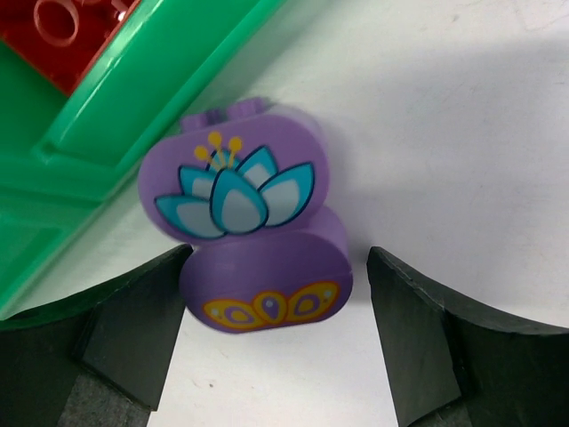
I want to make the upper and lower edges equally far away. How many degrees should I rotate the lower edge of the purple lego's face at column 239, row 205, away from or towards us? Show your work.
Normal (right, down, forward): x=-0.08, y=0.34, z=-0.94
Result: Turn it towards us by 19 deg.
